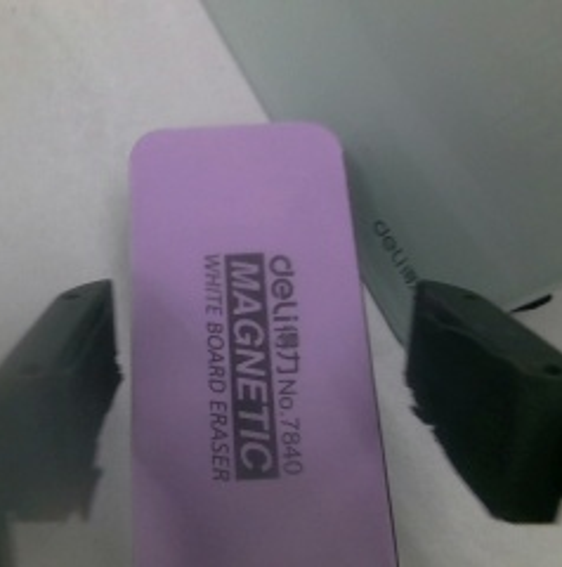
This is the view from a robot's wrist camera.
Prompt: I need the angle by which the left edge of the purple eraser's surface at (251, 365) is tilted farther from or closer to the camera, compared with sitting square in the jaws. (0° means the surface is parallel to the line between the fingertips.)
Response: farther by 1 degree

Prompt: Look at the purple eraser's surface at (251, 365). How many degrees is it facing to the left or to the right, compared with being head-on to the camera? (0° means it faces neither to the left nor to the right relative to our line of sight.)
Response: right by 3 degrees

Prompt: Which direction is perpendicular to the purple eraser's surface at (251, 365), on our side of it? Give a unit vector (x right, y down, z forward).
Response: x=0.10, y=-0.26, z=-0.96

